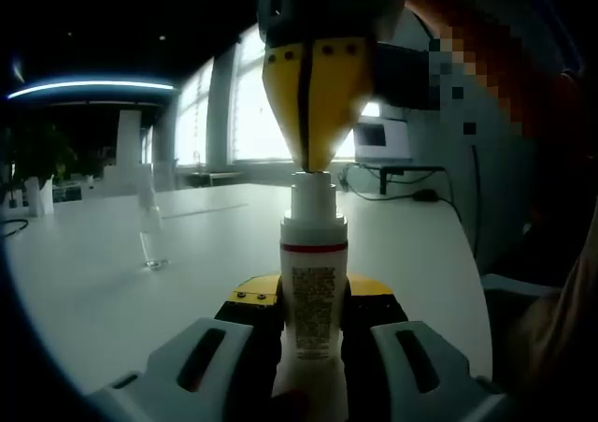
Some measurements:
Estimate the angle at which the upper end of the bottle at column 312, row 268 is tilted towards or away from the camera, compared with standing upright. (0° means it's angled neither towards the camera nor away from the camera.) 7° away.
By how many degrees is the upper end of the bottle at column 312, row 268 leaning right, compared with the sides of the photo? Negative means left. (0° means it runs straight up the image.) 0
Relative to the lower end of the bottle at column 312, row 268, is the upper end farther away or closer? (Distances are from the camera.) Closer.
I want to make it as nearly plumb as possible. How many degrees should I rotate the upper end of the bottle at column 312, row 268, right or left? Turn it 1° left.
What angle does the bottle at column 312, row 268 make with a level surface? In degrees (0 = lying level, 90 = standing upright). 83°.
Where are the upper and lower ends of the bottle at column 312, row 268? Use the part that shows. column 313, row 172 and column 311, row 362
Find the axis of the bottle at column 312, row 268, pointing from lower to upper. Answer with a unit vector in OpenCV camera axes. x=-0.01, y=-0.99, z=-0.11
